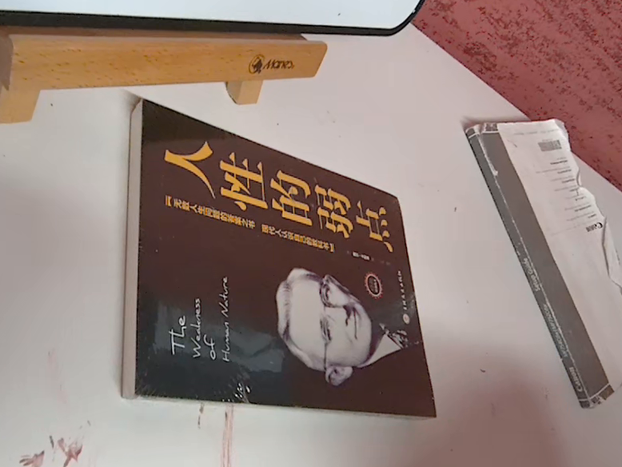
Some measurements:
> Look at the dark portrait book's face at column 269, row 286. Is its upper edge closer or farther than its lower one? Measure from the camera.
Farther
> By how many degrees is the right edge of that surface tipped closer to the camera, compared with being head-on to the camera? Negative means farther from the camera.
-41
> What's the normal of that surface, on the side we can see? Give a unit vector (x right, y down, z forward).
(0.68, -0.36, -0.64)
